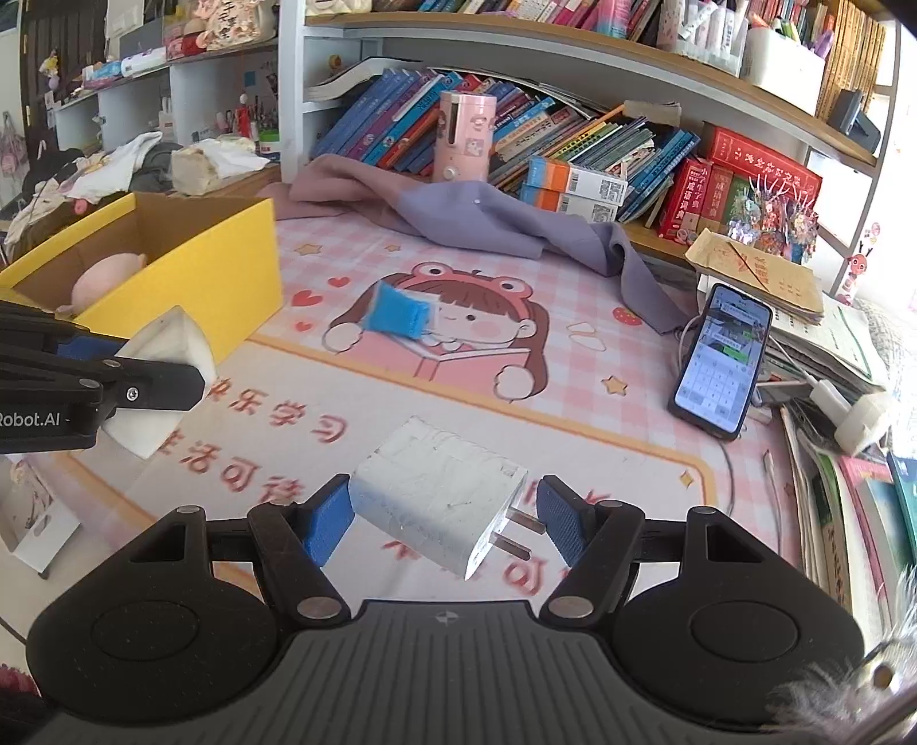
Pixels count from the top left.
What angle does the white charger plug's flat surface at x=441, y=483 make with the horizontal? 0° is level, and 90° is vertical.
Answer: 5°
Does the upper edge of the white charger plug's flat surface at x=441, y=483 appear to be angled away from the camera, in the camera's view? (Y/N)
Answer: Y
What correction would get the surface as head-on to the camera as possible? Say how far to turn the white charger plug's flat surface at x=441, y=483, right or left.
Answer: 0°
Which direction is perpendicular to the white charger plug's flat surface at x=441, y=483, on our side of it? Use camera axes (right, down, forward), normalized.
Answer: [0.03, -0.76, -0.65]
